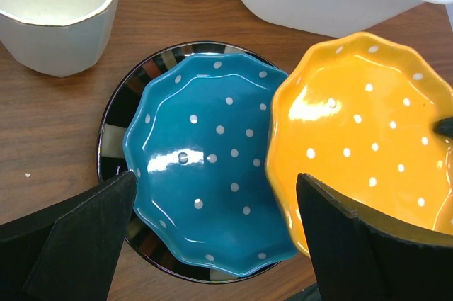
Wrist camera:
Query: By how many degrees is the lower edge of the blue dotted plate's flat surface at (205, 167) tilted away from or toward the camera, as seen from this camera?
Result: 7° toward
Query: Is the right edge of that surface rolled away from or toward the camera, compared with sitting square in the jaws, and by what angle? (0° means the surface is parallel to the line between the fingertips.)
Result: 22° away
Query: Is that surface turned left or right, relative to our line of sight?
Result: Right
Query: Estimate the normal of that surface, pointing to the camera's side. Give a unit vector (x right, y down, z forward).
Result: x=0.37, y=-0.17, z=-0.91
